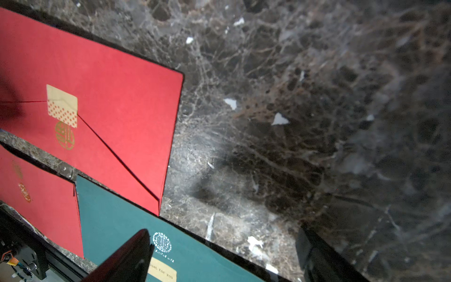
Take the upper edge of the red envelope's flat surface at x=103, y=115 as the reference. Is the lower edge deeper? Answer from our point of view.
Yes
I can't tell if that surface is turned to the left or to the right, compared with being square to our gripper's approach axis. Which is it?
Left
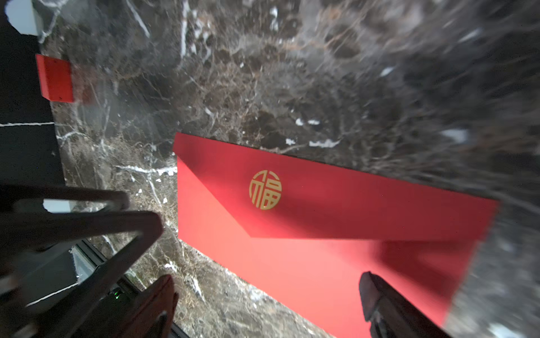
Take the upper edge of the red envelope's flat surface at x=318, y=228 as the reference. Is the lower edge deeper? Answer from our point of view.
Yes
